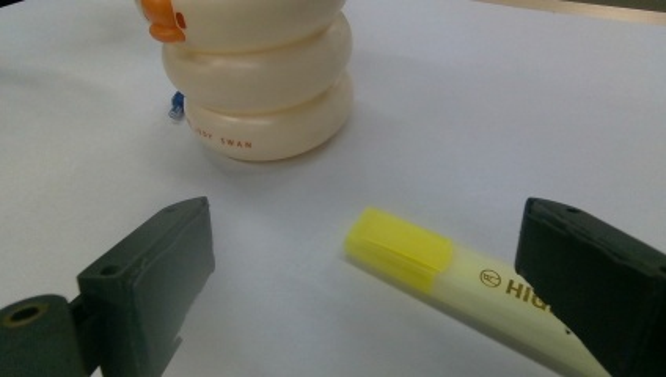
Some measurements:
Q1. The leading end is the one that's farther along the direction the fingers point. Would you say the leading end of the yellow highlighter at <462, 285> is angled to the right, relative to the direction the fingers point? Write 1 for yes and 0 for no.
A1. 0

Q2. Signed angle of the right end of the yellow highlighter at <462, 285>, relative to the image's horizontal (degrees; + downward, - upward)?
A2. 31

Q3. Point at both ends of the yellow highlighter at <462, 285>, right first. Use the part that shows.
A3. <609, 372> and <355, 222>

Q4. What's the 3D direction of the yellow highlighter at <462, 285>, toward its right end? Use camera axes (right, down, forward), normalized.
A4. x=0.80, y=0.45, z=-0.40

